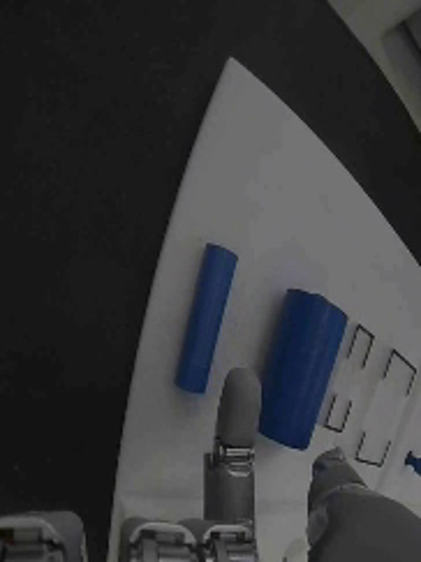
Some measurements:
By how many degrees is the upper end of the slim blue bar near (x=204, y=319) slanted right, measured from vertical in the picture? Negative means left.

13

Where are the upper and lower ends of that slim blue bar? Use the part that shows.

(x=223, y=247) and (x=189, y=391)

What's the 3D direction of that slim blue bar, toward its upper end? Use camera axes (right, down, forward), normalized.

(0.28, -0.96, 0.08)

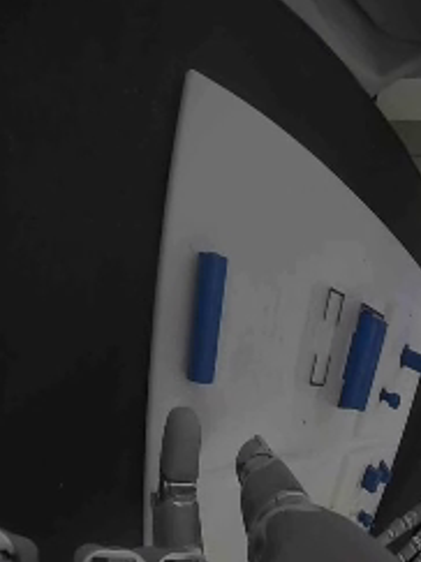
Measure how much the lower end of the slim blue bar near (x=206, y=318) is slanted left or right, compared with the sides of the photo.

Left by 6 deg.

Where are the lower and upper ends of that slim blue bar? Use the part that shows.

(x=199, y=383) and (x=213, y=252)

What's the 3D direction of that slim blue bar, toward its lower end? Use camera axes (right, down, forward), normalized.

(-0.13, 0.99, -0.02)

